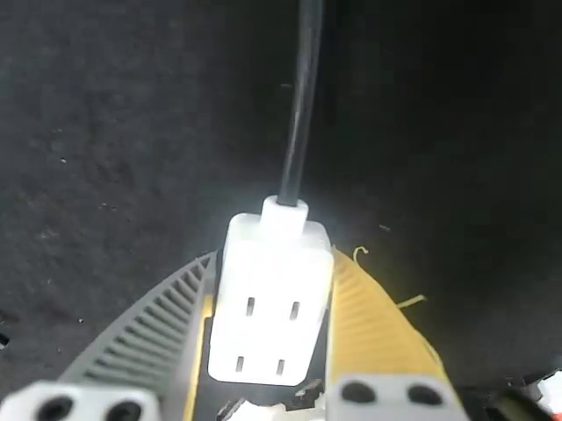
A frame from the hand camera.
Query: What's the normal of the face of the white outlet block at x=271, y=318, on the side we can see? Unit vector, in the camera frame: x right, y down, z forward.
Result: x=0.06, y=0.47, z=-0.88
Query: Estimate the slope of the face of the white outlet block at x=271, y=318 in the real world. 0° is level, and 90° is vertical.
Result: 18°
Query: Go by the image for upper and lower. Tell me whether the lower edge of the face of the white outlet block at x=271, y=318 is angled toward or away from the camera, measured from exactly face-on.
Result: away
